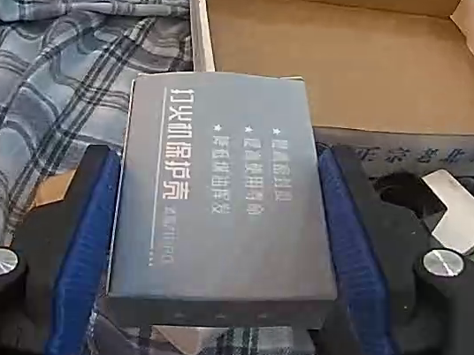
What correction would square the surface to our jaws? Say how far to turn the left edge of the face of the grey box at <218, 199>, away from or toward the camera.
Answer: turn it away from the camera by 1°
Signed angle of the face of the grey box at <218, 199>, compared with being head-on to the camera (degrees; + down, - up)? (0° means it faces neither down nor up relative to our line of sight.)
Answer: -33
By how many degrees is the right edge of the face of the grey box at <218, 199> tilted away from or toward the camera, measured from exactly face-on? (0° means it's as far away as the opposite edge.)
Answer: away by 2°
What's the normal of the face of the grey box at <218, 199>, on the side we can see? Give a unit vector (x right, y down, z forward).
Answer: x=0.06, y=-0.58, z=-0.81
